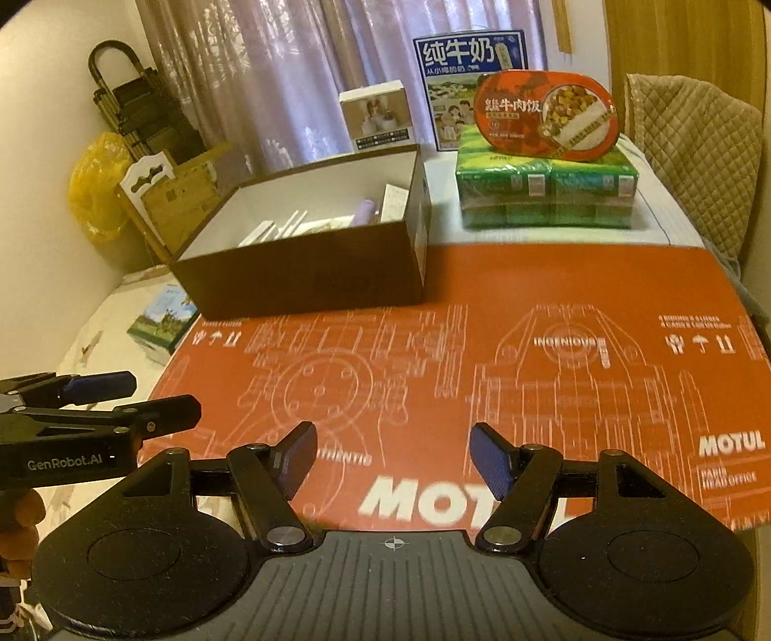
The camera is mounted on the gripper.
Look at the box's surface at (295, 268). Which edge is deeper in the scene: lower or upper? the lower edge
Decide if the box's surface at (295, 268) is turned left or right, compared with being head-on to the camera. left
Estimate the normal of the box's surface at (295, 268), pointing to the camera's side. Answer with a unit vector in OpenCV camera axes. (-0.14, 0.73, -0.67)
